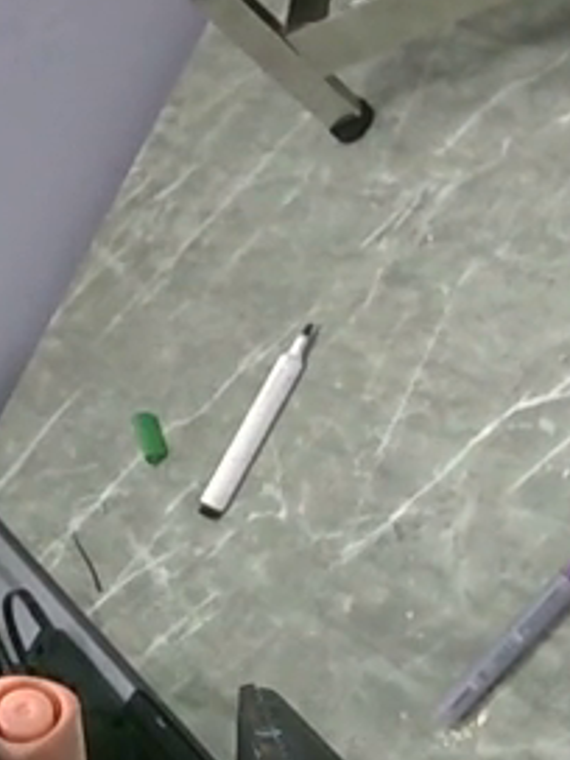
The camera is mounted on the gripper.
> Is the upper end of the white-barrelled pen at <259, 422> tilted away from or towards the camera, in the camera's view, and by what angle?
2 deg towards
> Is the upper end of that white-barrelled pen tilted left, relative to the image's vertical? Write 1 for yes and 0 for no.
0
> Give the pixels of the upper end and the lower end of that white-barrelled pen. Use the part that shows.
<312, 324> and <207, 516>
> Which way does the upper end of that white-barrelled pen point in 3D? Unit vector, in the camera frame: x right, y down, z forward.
x=0.48, y=-0.88, z=0.01
